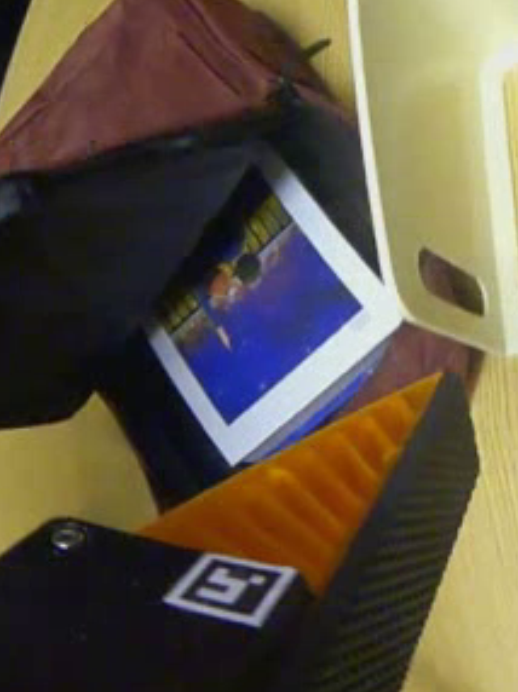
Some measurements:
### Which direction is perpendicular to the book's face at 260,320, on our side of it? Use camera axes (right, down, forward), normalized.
(-0.60, -0.09, -0.79)

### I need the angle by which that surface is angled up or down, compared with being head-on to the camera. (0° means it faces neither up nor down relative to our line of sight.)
9 deg up

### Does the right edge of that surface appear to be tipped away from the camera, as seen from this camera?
no

